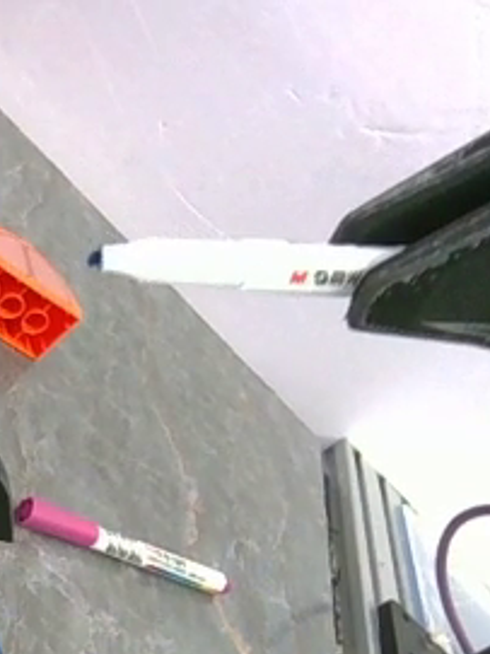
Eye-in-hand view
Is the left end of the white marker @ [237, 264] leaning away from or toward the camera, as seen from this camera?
Toward the camera.
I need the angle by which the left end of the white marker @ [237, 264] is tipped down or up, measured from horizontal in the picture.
Up by 3 deg.
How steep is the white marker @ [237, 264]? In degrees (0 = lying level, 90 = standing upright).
35 deg.
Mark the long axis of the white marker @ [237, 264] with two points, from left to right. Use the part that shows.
[91, 257] and [393, 273]
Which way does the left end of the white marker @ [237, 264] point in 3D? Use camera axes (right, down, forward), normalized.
[-0.94, -0.07, -0.34]
